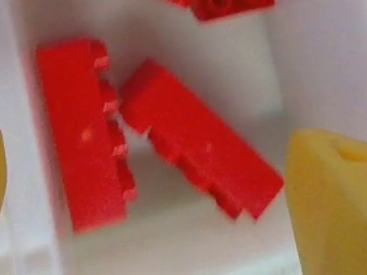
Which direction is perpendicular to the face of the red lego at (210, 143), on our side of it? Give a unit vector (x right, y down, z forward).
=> x=0.21, y=0.27, z=-0.94
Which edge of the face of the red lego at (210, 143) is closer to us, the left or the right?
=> Left
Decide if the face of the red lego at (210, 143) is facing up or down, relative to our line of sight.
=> Down
